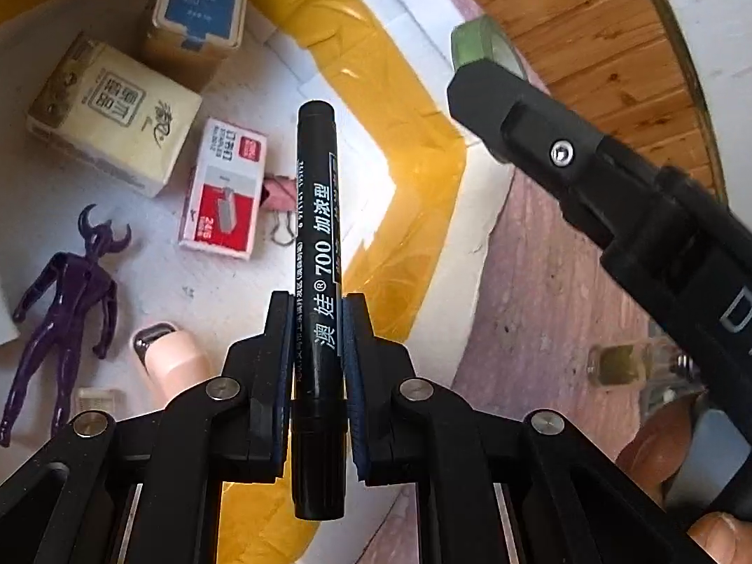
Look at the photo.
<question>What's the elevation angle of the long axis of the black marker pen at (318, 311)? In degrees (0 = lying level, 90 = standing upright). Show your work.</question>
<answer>Ends: lower (317, 519); upper (318, 101)
Axis, upper to lower (right, down, forward): (0.06, 0.93, -0.36)
Up: (0.68, -0.07, -0.73)
Result: 13°</answer>
